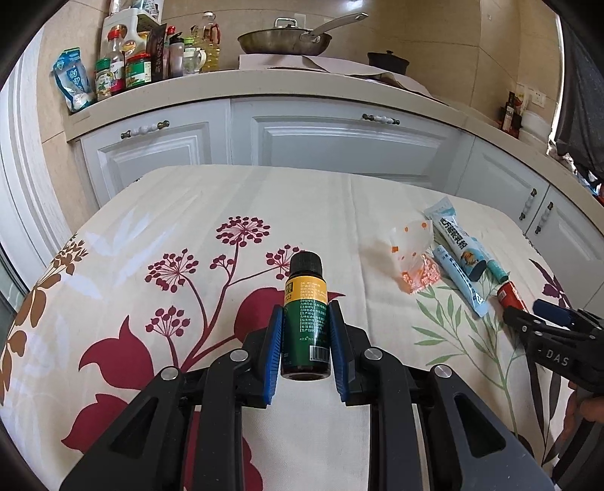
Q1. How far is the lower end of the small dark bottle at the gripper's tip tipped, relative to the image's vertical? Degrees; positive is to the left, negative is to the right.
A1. -1

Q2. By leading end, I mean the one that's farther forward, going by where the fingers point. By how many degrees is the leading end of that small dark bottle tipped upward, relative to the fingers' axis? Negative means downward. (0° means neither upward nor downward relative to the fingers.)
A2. 32

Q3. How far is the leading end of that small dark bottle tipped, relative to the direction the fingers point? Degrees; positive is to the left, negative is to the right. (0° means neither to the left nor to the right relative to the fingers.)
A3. 0

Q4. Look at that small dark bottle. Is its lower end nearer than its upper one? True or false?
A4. True.

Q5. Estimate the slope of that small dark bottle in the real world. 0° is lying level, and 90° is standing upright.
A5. 6 degrees.

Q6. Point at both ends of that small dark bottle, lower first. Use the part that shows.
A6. (x=306, y=380) and (x=305, y=251)

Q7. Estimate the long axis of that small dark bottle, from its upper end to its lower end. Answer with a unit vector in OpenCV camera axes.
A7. x=0.00, y=0.72, z=-0.70

